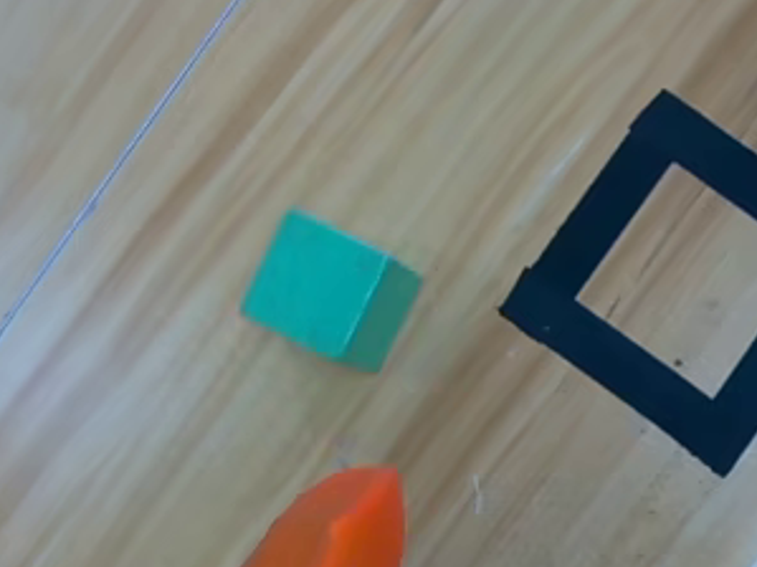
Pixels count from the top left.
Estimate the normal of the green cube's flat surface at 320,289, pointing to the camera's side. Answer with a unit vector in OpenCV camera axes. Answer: x=-0.32, y=-0.17, z=-0.93
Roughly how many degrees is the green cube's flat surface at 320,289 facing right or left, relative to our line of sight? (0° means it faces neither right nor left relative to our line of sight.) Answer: 22 deg left
